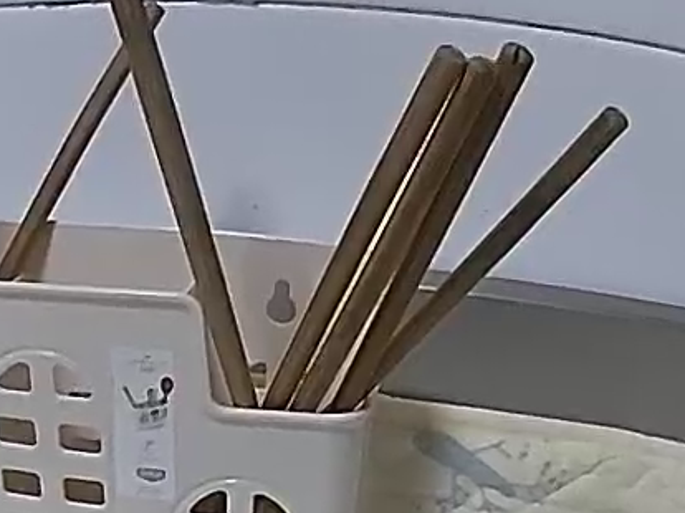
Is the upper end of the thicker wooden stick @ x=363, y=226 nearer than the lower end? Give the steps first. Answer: Ends: upper x=454, y=47; lower x=270, y=407
Axis, lower to upper (right, down, forward): x=0.34, y=-0.68, z=-0.65
Result: yes
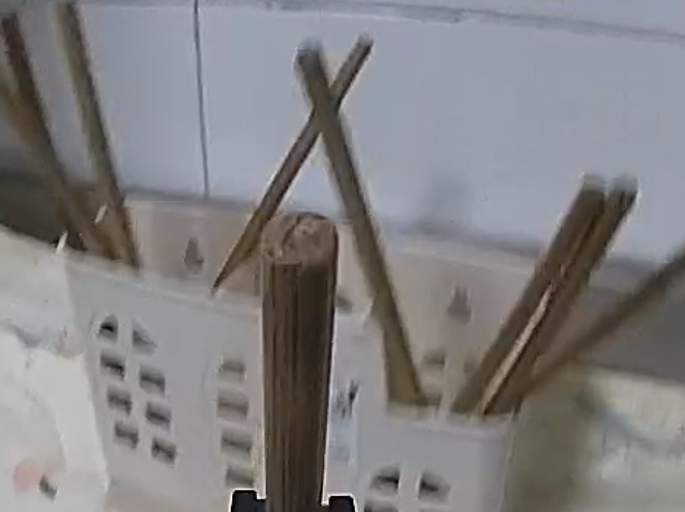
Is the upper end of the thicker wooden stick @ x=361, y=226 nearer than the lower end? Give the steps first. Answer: Ends: upper x=304, y=45; lower x=415, y=409
Axis, lower to upper (right, down, forward): x=-0.26, y=-0.82, z=-0.51
Result: yes
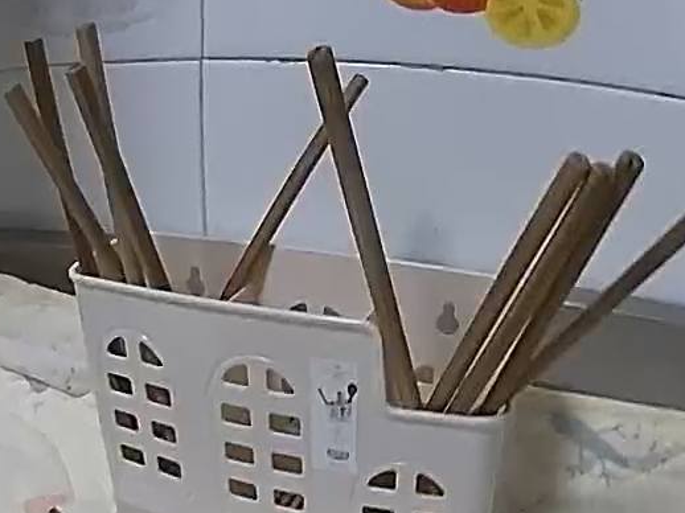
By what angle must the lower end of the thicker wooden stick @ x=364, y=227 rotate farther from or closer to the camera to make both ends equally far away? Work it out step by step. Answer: Ends: lower x=411, y=409; upper x=317, y=46
Axis, upper to lower (right, down, forward): x=0.24, y=0.87, z=0.44
Result: turn it closer to the camera by 26 degrees
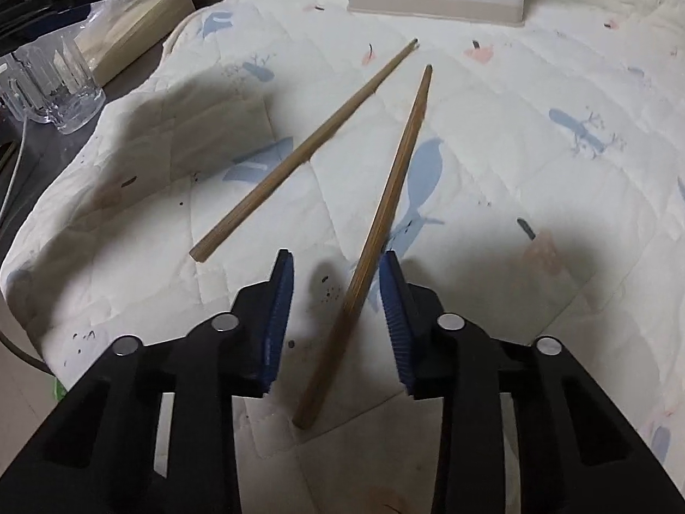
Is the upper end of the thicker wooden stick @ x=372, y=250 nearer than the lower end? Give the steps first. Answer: Ends: upper x=430, y=66; lower x=300, y=428
Axis, lower to upper (right, down, forward): x=0.34, y=-0.85, z=0.39
Result: no
